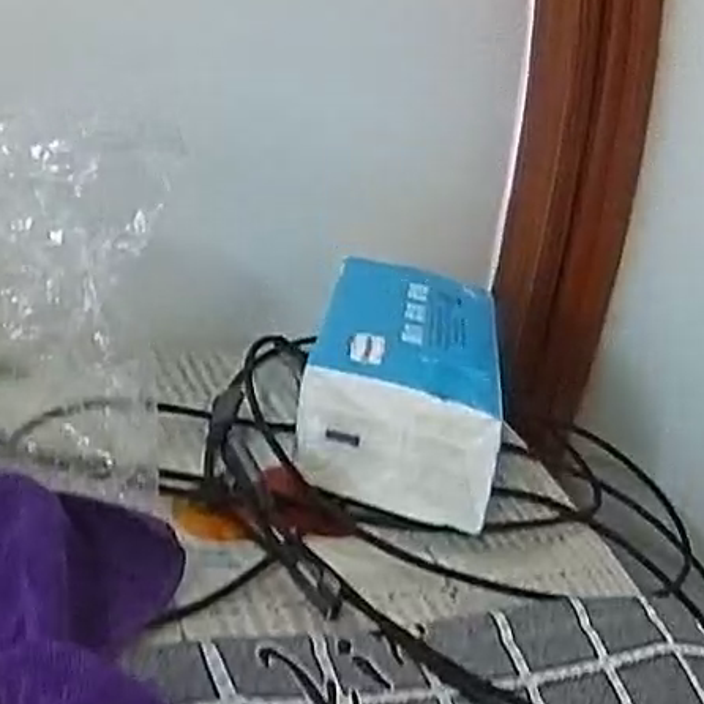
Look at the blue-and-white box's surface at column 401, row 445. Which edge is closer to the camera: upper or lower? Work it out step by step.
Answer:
Normal (right, down, forward): x=-0.12, y=0.33, z=-0.94
Result: Upper
